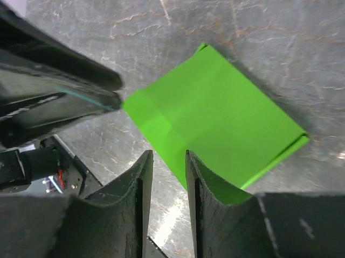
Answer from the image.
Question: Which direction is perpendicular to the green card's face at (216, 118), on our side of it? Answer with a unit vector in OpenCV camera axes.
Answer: (-0.08, -0.35, -0.93)

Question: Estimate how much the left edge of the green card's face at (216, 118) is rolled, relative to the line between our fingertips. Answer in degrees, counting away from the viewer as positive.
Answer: 5

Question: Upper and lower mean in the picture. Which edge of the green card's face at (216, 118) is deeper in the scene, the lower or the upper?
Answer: the upper edge

